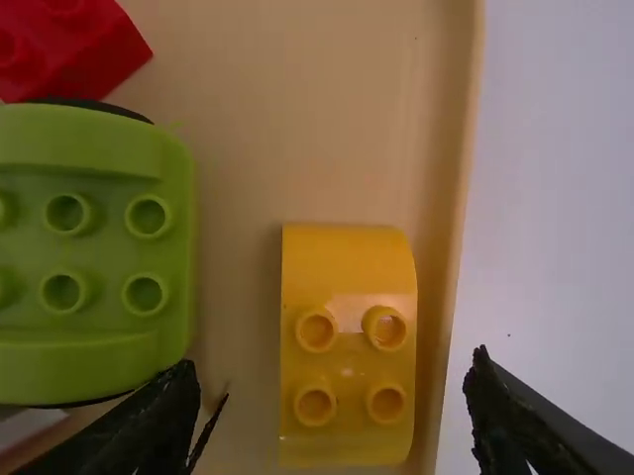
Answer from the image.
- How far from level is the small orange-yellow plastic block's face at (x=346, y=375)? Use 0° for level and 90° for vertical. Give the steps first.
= Normal (right, down, forward): x=0.10, y=0.00, z=-0.99
Up: x=0.12, y=0.01, z=-0.99
Result: 1 deg
